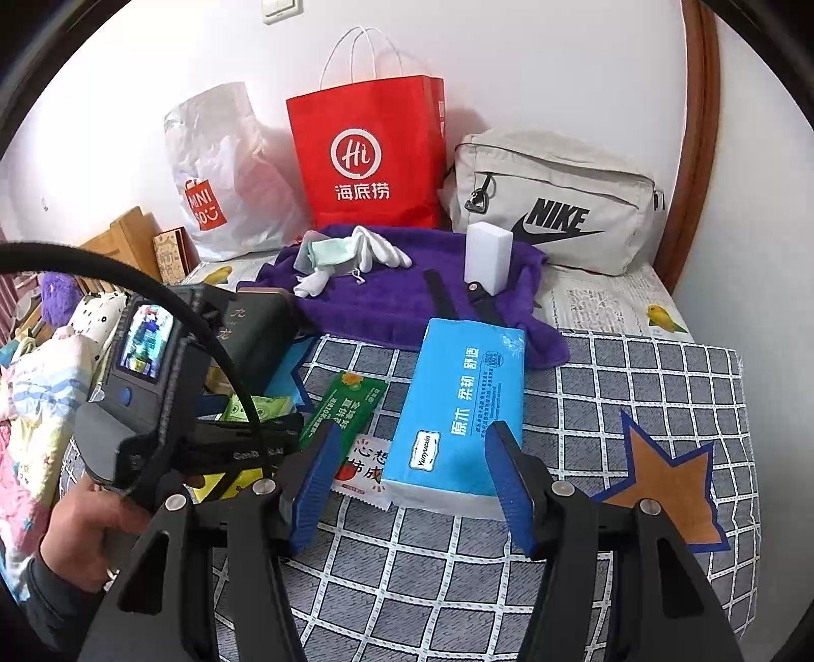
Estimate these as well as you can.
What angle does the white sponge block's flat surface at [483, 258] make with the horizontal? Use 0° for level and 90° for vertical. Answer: 84 degrees
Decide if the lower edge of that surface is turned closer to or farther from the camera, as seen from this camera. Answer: farther from the camera
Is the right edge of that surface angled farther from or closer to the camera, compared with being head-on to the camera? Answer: closer to the camera
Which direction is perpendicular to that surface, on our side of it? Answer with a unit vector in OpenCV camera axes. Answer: (-0.74, 0.43, -0.52)
